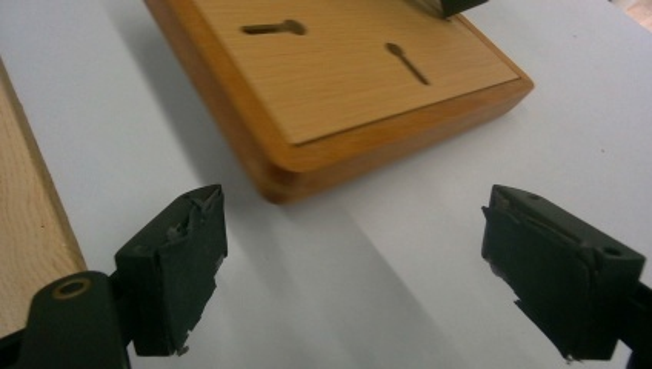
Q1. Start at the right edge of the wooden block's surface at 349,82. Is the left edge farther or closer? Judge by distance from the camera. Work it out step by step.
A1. Normal (right, down, forward): [0.32, -0.50, -0.80]
Result: closer

